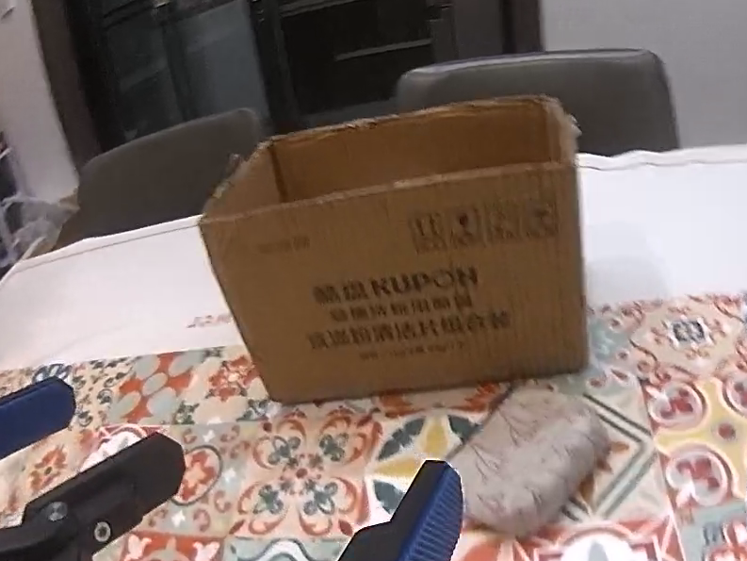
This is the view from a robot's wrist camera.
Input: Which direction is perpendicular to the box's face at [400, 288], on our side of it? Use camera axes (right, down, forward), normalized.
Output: x=-0.17, y=0.56, z=-0.81
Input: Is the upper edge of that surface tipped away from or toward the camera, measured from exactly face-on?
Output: toward the camera
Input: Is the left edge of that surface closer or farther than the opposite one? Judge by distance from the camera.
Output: farther
